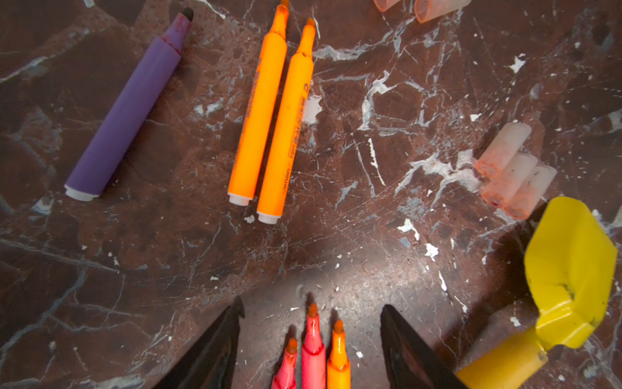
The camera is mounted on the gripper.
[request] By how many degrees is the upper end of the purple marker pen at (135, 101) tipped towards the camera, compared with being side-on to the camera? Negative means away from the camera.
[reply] 0
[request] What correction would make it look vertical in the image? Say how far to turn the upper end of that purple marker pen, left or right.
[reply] Turn it left by 31°
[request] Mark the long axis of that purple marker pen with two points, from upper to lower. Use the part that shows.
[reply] (191, 9) and (77, 199)
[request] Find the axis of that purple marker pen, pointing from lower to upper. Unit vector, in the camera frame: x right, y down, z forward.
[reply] [0.50, -0.86, 0.05]
